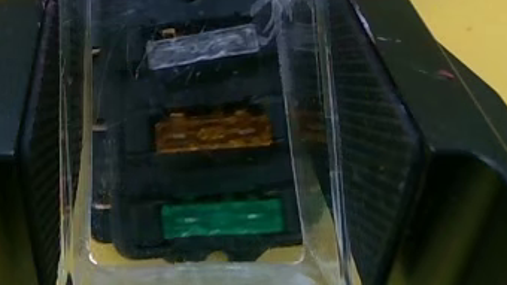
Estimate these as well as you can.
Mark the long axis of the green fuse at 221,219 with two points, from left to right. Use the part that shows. 161,221 and 283,216
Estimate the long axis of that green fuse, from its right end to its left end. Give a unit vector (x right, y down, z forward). [-0.99, 0.08, -0.12]
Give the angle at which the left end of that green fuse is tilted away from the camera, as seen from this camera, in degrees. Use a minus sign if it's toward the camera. -4
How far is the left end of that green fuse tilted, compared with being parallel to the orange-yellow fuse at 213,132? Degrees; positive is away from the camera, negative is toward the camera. -2
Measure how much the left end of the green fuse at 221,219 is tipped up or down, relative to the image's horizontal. 2 degrees down.
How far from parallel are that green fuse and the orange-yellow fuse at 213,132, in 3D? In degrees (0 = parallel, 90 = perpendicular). 2 degrees.
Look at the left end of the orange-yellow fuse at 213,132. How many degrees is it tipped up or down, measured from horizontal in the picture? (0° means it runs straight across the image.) 5 degrees down.
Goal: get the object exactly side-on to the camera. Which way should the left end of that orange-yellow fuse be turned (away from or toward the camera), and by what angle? Turn it 2 degrees away from the camera.
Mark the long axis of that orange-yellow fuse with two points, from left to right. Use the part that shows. 155,137 and 272,127
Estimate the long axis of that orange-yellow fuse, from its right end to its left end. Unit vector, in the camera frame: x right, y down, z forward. [-0.99, 0.11, -0.09]
